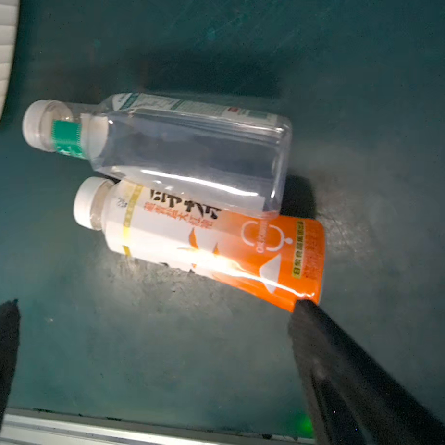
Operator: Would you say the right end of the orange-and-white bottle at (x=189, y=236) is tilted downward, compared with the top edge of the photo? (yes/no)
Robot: Yes
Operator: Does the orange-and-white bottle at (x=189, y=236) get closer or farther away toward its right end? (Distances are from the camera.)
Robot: Closer
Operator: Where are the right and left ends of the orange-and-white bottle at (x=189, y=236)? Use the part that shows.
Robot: (x=322, y=279) and (x=75, y=199)
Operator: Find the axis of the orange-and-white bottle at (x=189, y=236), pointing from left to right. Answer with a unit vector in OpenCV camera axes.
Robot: x=0.97, y=0.25, z=-0.08
